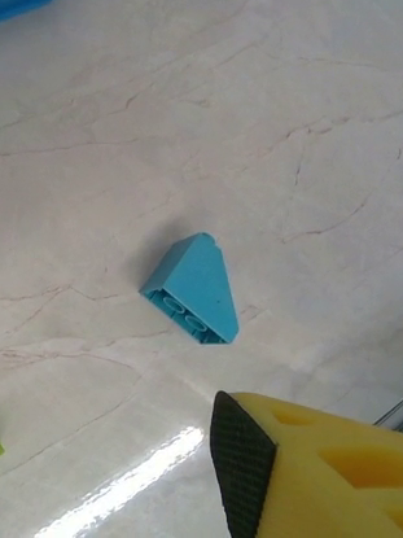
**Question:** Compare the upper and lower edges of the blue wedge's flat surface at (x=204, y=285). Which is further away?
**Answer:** The upper edge

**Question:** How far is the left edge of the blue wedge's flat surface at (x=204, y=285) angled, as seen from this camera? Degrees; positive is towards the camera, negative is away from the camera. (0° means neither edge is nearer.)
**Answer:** 28

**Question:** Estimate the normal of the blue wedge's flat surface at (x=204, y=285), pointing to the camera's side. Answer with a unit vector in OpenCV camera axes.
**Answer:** x=0.46, y=-0.20, z=-0.87

